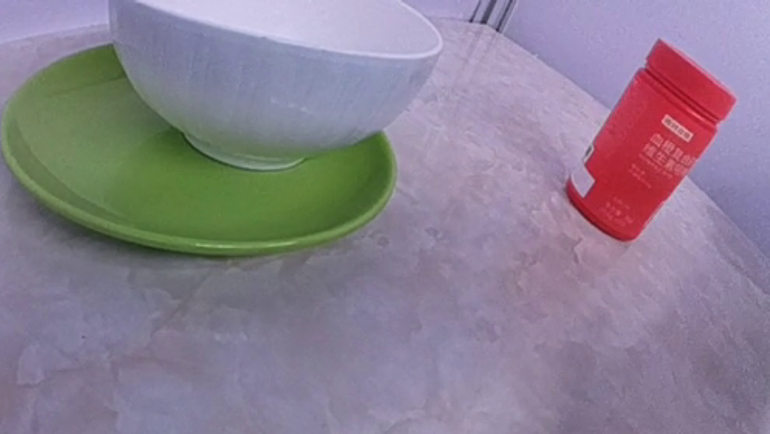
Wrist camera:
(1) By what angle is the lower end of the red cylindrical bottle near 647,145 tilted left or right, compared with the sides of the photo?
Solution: 34° left
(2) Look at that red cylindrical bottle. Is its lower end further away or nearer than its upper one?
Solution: further away
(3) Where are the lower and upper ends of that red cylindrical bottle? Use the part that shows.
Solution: 593,223 and 697,65
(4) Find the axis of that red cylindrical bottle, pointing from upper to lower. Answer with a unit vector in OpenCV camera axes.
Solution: [-0.36, 0.77, 0.52]
